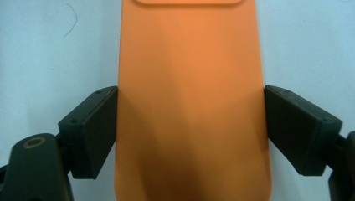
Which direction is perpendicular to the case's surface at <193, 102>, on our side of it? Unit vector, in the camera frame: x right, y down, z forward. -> x=0.01, y=-0.14, z=-0.99
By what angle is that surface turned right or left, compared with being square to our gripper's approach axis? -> 0°
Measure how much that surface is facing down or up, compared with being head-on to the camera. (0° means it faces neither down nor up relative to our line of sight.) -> 8° up
